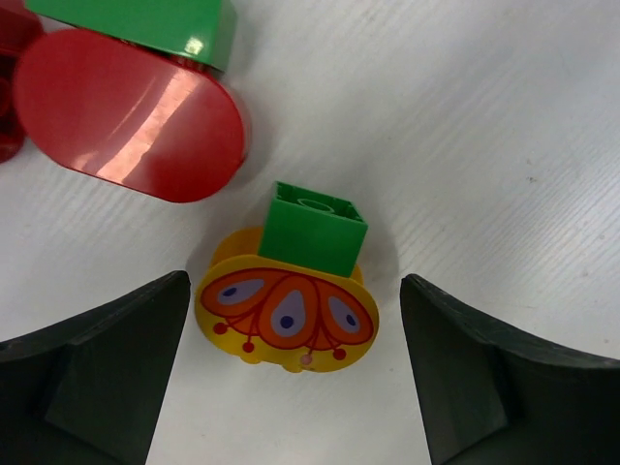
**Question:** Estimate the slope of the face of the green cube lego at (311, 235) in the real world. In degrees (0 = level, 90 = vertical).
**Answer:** 0 degrees

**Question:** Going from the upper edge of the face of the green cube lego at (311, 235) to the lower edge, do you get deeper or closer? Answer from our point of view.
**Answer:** deeper

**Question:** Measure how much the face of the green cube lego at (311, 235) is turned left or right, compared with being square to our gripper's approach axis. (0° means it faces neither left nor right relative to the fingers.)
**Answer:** 4 degrees right

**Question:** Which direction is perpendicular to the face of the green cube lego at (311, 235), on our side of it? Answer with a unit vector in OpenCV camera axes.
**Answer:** x=0.06, y=0.30, z=-0.95

